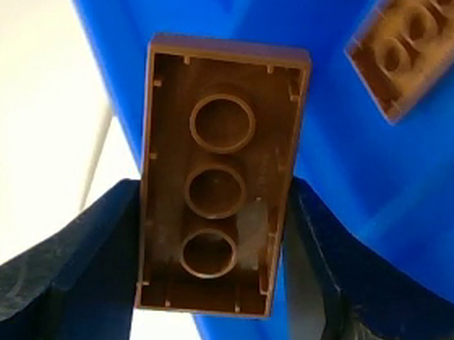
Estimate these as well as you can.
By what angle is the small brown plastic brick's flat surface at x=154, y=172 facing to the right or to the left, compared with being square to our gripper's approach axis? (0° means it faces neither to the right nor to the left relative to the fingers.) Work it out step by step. Normal (right, down, forward): (-0.03, 0.47, -0.88)
Fingers: (0.02, -0.82, 0.57)
Result: 0 degrees
